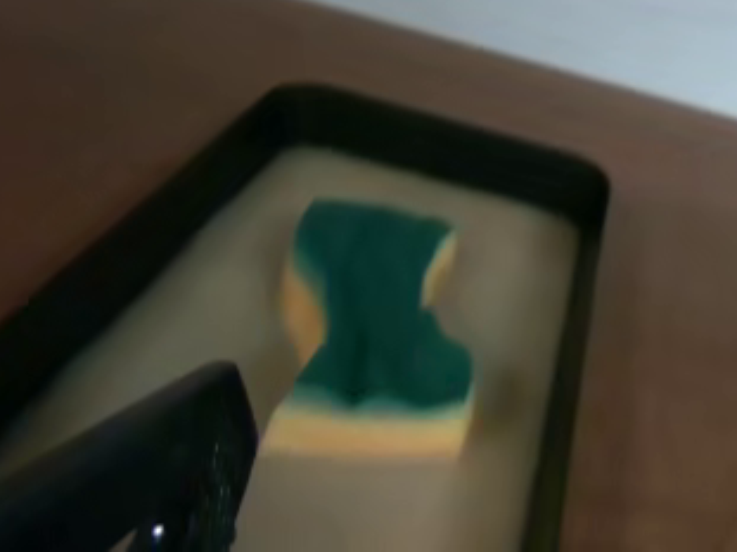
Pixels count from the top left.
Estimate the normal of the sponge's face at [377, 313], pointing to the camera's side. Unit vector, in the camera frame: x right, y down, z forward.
x=0.11, y=-0.74, z=-0.66
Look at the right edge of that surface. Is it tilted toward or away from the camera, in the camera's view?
Away from the camera.
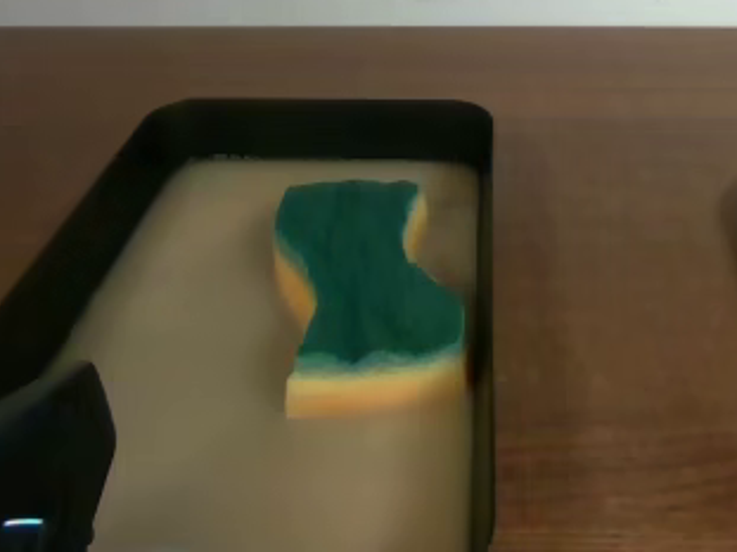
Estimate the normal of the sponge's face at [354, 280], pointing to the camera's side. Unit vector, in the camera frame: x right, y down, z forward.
x=-0.08, y=-0.73, z=-0.68
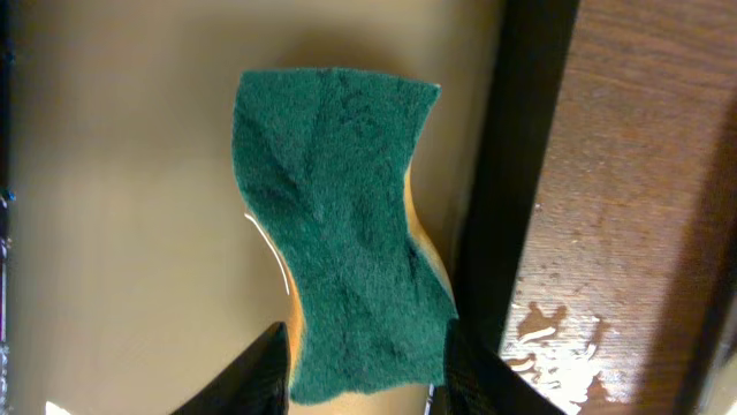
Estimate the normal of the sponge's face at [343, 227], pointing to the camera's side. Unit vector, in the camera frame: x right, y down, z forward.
x=0.14, y=0.15, z=-0.98
